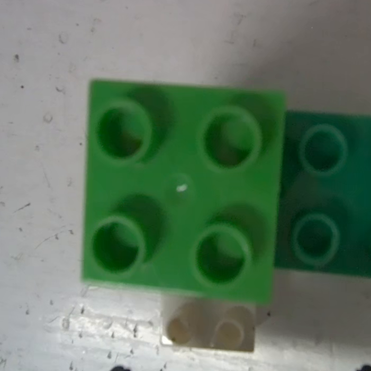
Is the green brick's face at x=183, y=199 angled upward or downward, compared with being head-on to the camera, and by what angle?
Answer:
6° downward
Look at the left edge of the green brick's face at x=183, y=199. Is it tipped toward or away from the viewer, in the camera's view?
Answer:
Away from the viewer
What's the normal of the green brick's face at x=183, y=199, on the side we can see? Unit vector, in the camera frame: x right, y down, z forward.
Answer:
x=-0.24, y=0.07, z=-0.97
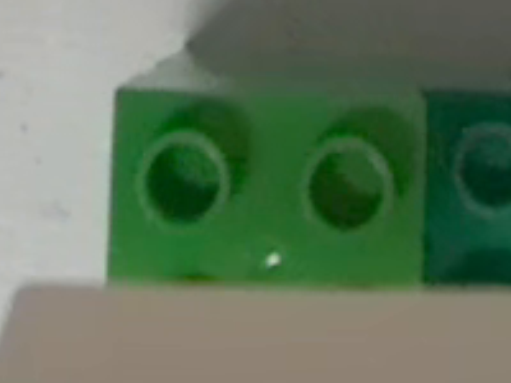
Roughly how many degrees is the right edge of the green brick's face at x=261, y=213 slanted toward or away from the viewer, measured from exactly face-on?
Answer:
3° toward the viewer
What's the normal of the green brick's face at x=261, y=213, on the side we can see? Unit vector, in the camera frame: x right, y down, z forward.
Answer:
x=-0.06, y=0.08, z=-0.99
